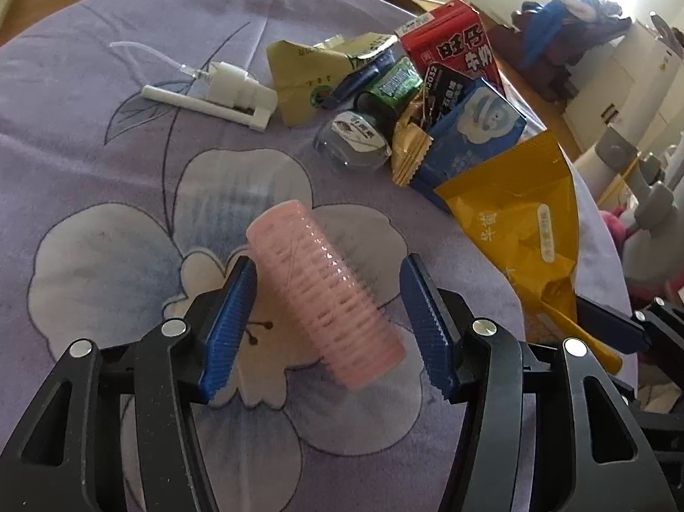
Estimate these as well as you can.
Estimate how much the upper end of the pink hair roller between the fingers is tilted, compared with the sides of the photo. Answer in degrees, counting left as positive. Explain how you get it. Ends: upper (270, 208); lower (378, 378)
Result: 33
